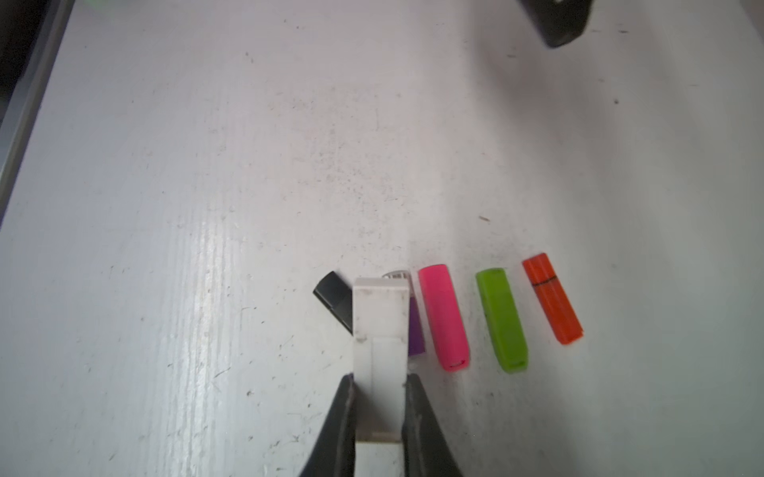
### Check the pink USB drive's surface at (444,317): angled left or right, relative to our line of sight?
Right.

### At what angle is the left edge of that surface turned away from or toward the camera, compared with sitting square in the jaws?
11° toward.

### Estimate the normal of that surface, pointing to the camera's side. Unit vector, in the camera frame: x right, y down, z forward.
[0.20, -0.30, -0.93]

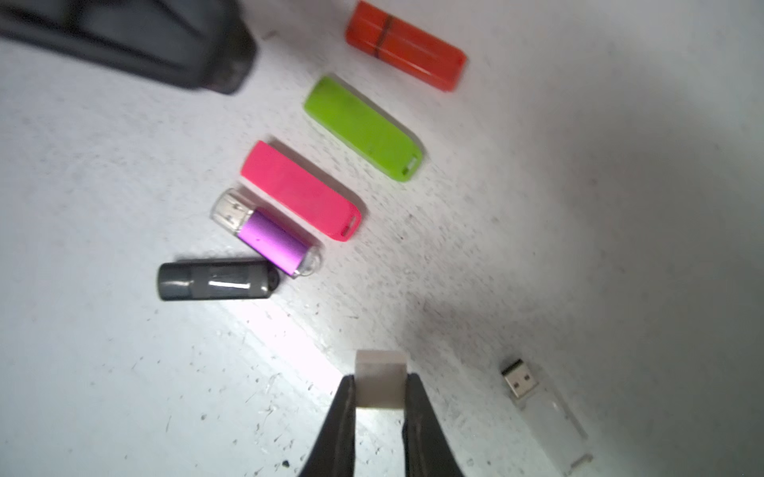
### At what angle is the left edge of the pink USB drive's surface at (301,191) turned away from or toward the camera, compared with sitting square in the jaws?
1° toward.

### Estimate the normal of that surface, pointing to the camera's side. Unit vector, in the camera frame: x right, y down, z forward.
[0.01, 0.00, -1.00]

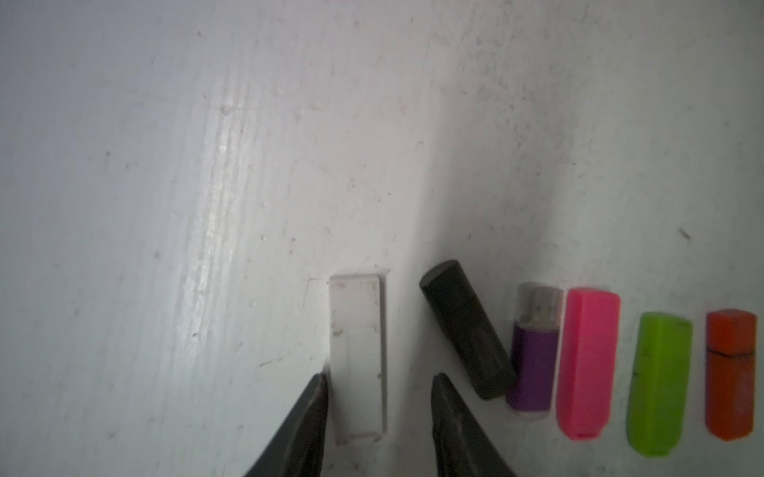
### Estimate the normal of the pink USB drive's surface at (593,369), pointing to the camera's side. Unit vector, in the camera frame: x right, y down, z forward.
[0.18, 0.05, -0.98]

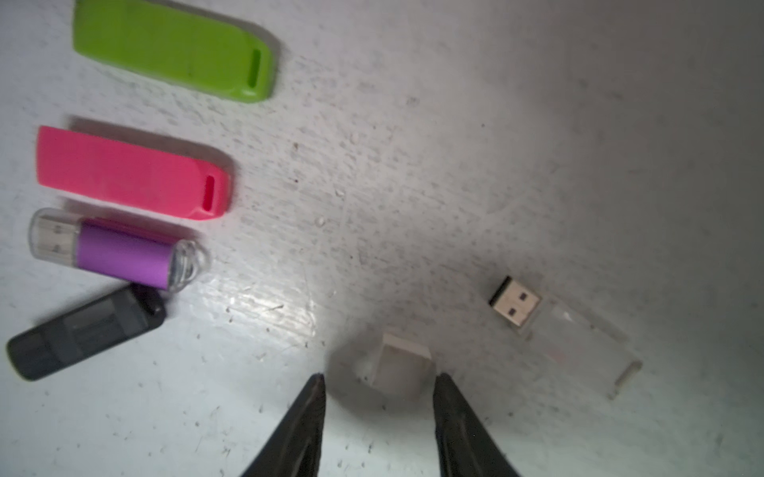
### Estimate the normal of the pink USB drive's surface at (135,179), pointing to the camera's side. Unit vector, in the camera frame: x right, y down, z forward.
[-0.01, 0.14, -0.99]

